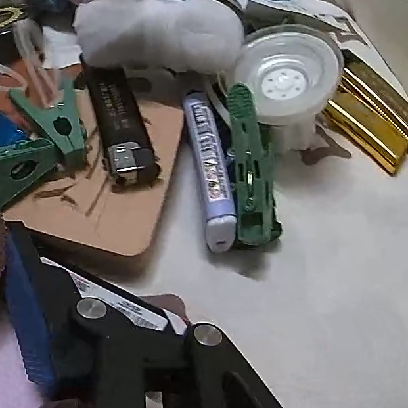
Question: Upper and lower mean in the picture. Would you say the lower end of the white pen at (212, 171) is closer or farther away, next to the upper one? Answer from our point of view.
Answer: closer

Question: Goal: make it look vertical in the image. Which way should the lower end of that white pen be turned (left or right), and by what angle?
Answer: turn it 12 degrees left

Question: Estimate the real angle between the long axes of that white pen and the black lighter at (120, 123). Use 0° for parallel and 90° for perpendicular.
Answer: 8 degrees

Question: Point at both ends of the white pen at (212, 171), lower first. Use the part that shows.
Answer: (225, 251) and (192, 91)

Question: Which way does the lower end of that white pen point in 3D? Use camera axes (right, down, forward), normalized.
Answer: x=0.16, y=0.86, z=-0.49

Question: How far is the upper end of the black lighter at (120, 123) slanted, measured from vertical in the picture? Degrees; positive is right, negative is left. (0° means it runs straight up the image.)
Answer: -16

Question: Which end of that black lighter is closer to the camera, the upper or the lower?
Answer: lower

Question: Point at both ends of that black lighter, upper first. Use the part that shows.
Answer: (100, 59) and (137, 189)

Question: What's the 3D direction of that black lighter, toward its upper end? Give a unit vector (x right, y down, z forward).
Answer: x=-0.30, y=-0.82, z=0.49

